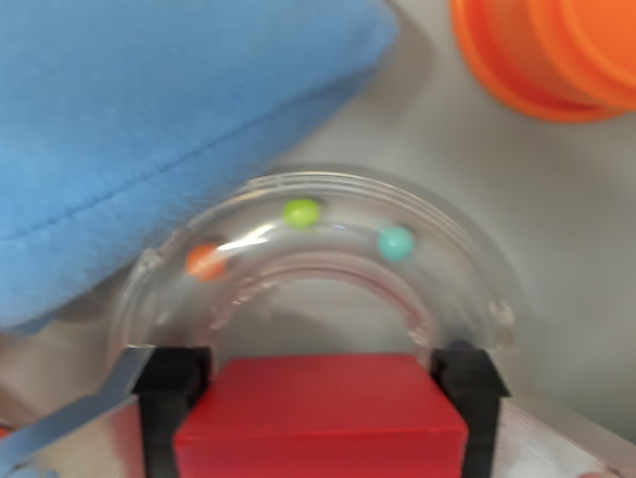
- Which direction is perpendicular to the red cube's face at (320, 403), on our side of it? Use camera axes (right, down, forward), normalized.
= (-0.01, -0.99, -0.15)
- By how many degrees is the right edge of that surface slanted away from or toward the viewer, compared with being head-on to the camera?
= 2 degrees toward
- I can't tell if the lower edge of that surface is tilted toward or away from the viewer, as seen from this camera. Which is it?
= toward
